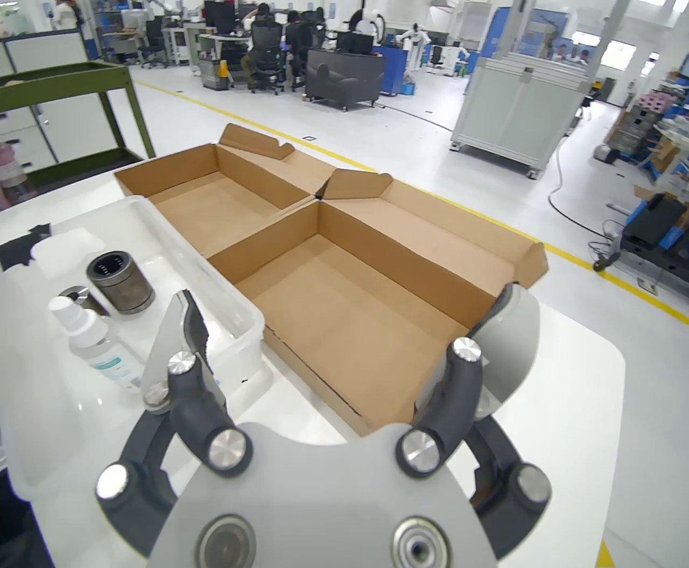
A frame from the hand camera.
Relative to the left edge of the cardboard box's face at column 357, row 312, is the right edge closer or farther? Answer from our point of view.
Farther.
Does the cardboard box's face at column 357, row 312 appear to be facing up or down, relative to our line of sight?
Up.
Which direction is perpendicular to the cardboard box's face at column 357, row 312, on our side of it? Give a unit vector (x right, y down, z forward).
[0.10, -0.65, -0.76]
